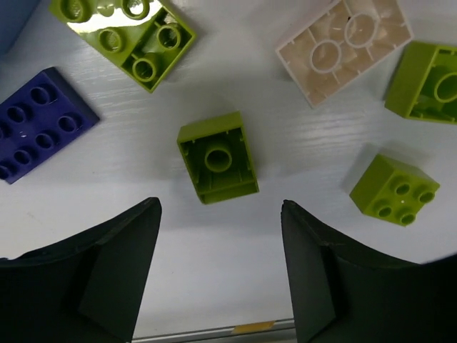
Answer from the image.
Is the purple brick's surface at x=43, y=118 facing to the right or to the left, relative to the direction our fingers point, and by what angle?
4 deg to the right

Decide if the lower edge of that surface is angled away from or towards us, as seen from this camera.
Away from us

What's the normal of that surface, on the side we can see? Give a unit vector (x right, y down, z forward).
(0.05, 0.47, -0.88)

